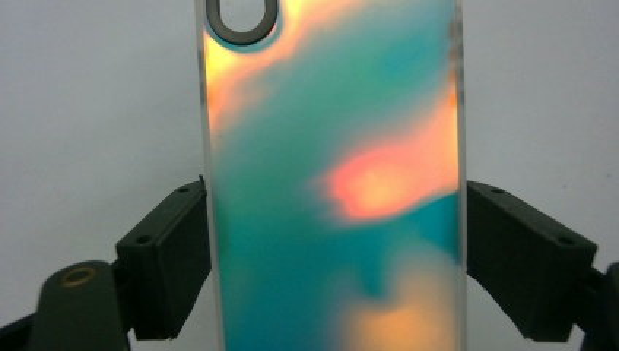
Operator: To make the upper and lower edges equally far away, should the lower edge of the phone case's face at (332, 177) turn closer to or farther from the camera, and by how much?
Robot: Turn it closer to the camera by 3°
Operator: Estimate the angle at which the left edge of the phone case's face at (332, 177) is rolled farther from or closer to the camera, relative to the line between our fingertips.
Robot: 0°
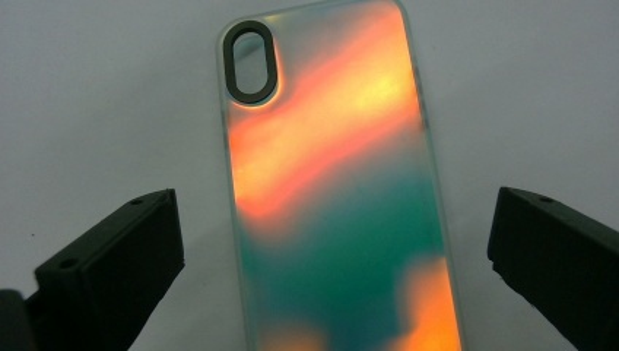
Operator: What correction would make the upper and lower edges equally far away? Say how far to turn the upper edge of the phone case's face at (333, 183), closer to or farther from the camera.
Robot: Turn it closer to the camera by 6°
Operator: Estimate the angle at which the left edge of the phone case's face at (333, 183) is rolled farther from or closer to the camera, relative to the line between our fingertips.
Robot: Farther from the camera by 3°
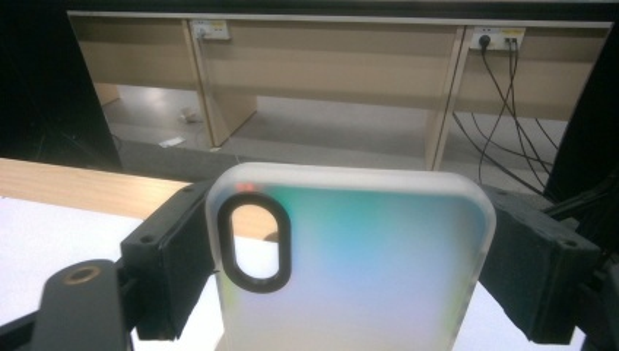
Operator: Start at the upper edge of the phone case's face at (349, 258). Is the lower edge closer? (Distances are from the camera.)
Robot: No
